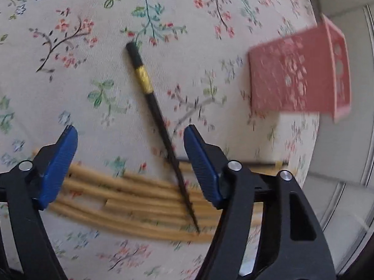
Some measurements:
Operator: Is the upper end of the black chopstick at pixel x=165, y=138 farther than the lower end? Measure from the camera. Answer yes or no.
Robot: no
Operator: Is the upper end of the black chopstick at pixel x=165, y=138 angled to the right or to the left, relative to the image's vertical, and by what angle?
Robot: left by 20°
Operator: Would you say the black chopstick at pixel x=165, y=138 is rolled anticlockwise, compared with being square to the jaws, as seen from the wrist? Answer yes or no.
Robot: yes
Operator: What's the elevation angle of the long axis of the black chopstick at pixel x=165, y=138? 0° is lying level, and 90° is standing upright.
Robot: 0°
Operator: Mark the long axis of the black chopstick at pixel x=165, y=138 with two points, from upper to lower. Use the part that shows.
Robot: x=129, y=42 and x=198, y=233
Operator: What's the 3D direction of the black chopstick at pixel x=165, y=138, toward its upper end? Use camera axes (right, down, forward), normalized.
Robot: x=-0.29, y=-0.88, z=-0.38
